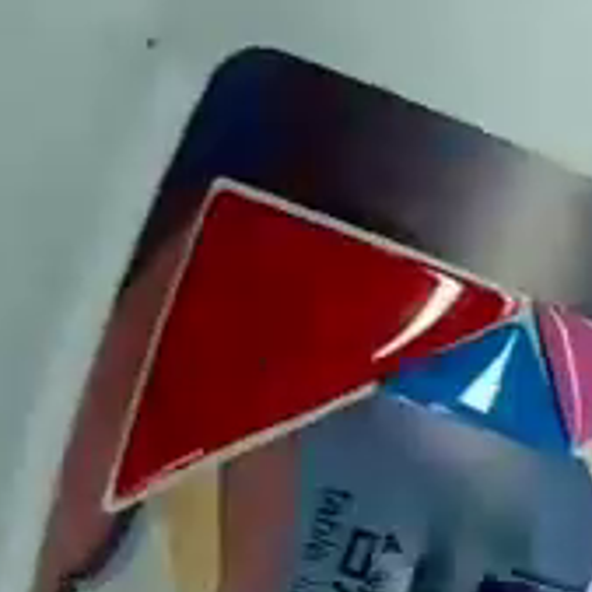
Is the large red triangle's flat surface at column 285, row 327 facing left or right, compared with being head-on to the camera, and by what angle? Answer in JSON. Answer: {"direction": "left", "degrees": 1}
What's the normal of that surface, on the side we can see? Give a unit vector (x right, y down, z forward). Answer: [-0.01, -0.01, -1.00]
